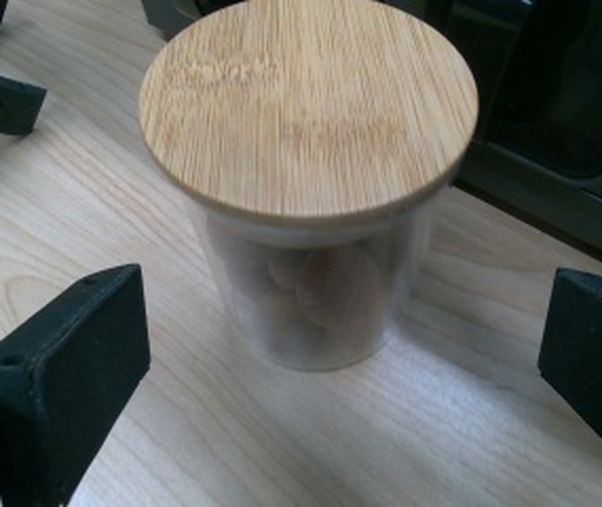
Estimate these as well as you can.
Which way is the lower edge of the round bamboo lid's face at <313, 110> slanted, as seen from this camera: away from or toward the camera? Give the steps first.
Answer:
Normal (right, down, forward): (-0.04, -0.54, -0.84)
Result: toward the camera
